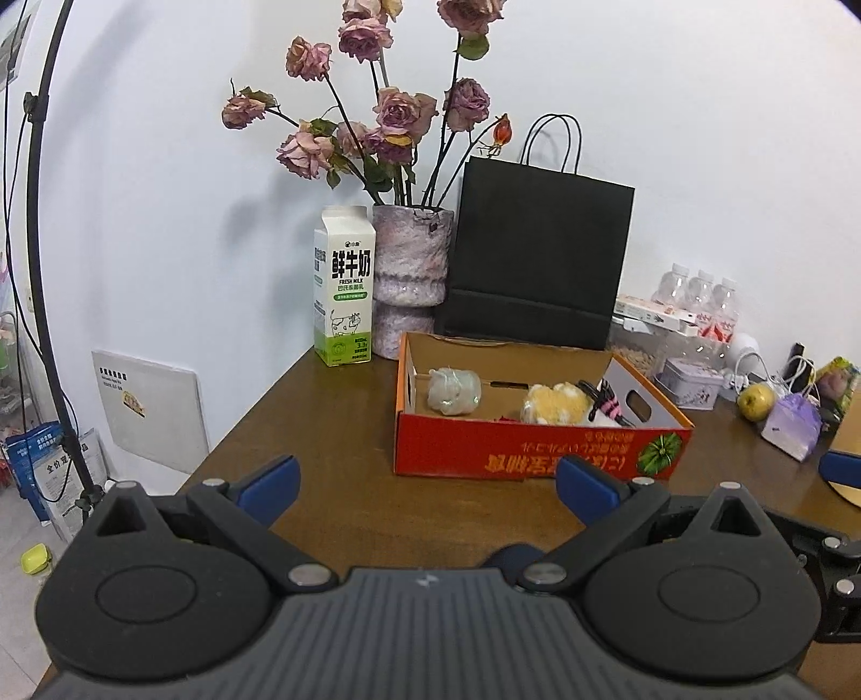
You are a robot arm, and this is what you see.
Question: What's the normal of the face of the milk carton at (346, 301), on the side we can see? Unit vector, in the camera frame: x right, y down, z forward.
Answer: x=0.50, y=0.35, z=-0.79

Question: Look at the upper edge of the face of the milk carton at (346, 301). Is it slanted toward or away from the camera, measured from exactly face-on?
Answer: toward the camera

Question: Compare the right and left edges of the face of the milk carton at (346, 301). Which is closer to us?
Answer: the left edge

